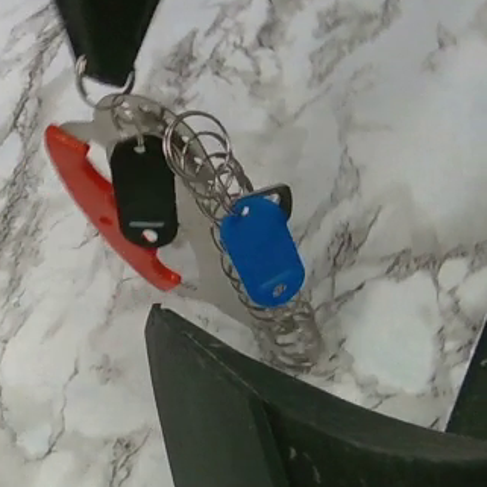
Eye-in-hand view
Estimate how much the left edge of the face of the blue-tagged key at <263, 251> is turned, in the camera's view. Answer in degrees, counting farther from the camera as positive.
-20
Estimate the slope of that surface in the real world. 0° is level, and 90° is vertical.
60 degrees
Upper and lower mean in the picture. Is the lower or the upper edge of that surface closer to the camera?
the upper edge
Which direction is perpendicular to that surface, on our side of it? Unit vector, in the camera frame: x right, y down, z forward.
(0.28, 0.41, -0.87)
